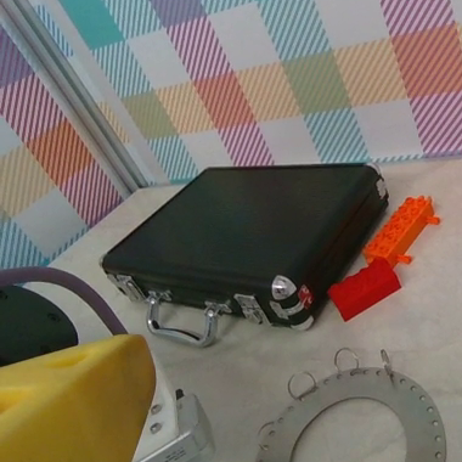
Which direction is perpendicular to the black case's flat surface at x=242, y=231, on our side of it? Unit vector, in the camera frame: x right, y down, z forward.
x=-0.45, y=-0.76, z=-0.47
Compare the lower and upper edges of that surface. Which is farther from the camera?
Upper.
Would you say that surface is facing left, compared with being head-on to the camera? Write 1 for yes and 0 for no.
1
